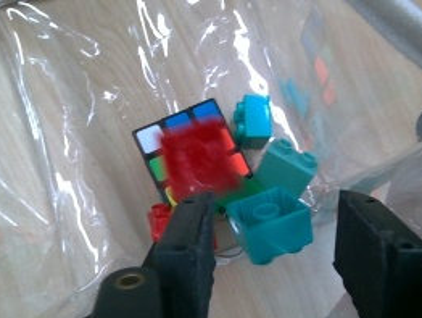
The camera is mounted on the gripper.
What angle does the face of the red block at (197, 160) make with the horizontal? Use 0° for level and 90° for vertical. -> 3 deg.
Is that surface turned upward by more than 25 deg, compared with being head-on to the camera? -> No.
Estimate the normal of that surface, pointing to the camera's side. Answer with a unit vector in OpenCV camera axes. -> (0.07, -0.29, -0.96)
